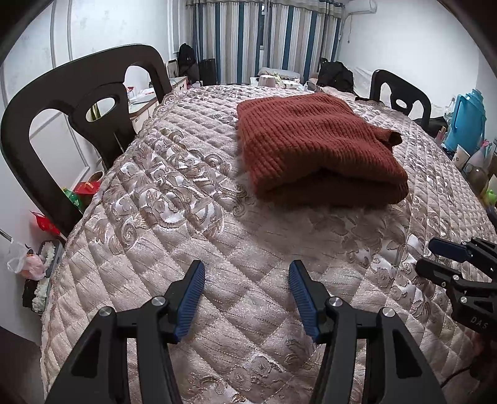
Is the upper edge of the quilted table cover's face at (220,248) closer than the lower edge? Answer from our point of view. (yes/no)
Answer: no
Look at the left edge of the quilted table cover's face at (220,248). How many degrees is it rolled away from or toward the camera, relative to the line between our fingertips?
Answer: toward by 1°
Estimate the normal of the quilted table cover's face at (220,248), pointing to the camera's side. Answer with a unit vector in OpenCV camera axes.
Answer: [0.05, -0.69, -0.73]
